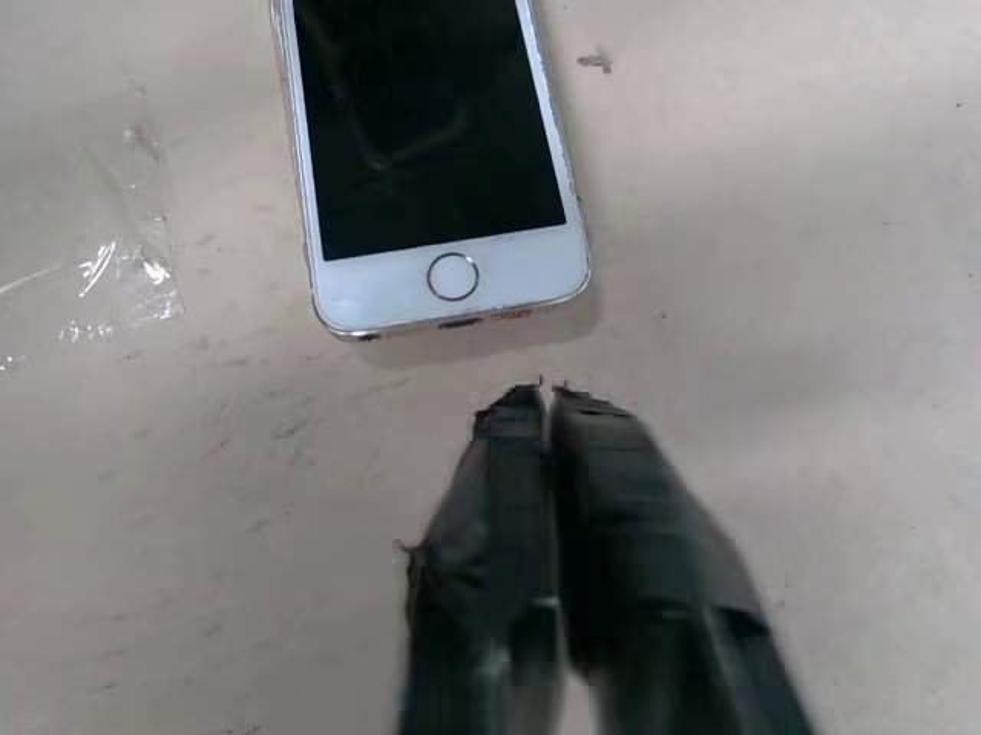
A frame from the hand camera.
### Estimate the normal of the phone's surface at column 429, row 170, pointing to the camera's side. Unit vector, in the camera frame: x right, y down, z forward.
[0.04, -0.16, -0.99]

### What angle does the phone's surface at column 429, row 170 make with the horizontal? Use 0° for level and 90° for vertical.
1°

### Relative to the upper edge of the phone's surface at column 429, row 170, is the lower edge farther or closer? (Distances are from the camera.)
closer

